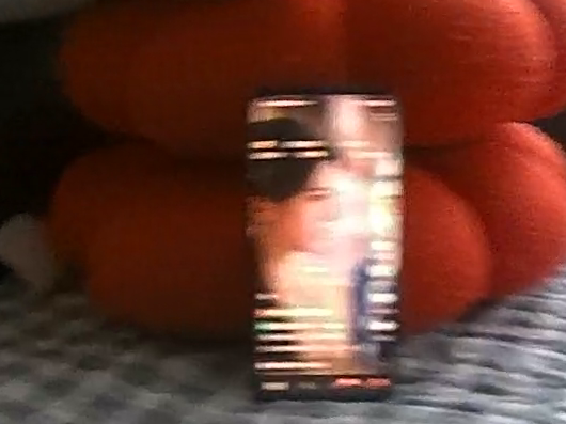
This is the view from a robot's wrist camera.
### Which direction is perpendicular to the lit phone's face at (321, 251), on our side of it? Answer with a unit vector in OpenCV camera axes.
(-0.04, -0.02, -1.00)

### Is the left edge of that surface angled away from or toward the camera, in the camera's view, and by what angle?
0°

